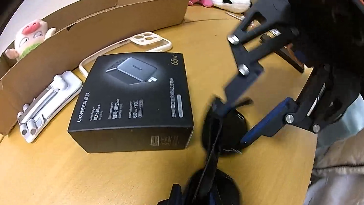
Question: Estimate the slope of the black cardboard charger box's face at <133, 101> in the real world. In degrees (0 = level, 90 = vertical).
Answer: 2 degrees.

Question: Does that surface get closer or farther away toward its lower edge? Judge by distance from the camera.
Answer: Closer.

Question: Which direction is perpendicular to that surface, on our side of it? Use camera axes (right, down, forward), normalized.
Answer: (0.19, -0.65, -0.74)

